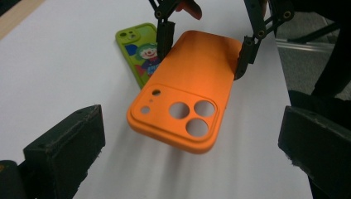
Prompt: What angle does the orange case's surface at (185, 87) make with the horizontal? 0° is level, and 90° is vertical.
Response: 7°

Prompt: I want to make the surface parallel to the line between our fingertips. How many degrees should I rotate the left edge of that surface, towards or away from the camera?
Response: turn it away from the camera by 3°

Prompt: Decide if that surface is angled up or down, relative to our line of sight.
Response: up

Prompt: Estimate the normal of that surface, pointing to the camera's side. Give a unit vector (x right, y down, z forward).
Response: (0.06, -0.64, -0.76)

